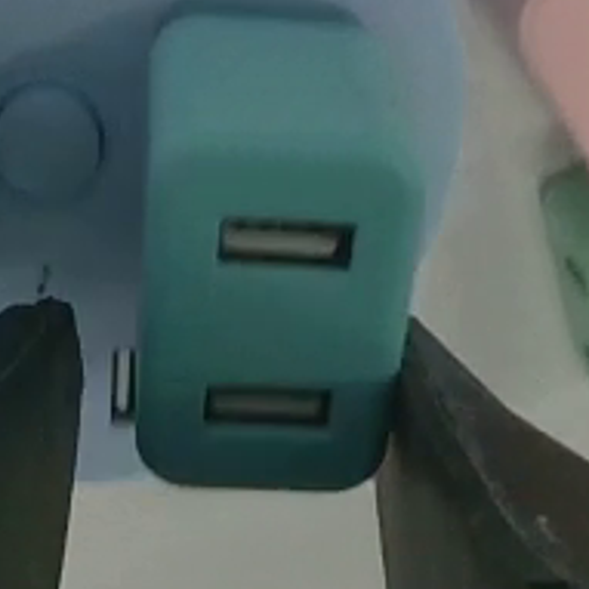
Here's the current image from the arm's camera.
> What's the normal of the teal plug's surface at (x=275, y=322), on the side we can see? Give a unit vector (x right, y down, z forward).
(0.08, 0.49, -0.87)
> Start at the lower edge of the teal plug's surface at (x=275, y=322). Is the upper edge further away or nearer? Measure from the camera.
nearer
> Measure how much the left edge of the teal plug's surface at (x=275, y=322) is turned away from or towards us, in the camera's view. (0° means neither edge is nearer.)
towards by 5 deg
